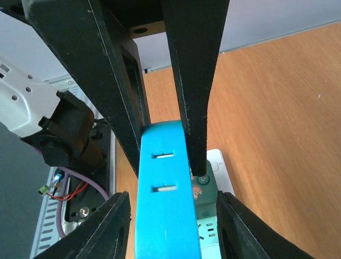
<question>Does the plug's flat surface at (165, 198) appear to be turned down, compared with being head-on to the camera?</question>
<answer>no</answer>
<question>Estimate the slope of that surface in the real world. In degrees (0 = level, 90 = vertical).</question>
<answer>11 deg</answer>
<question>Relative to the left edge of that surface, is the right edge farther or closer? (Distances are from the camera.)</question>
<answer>closer</answer>
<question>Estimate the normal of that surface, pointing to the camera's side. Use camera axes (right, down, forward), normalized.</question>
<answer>[-0.13, -0.73, -0.67]</answer>
